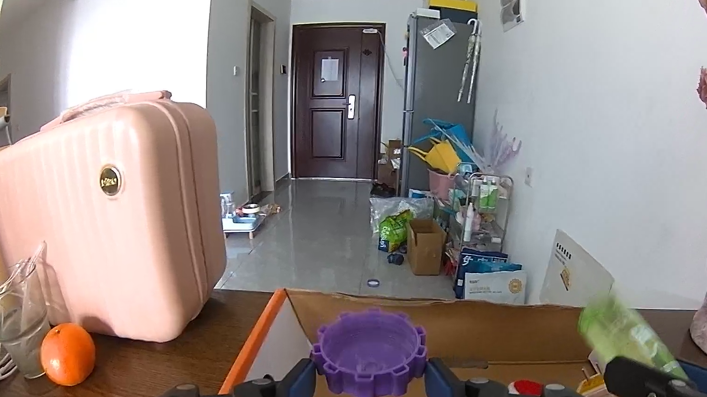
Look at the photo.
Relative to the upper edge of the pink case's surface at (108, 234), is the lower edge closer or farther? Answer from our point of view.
Farther.
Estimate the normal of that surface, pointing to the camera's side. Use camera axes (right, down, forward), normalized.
[-0.01, 0.27, -0.96]
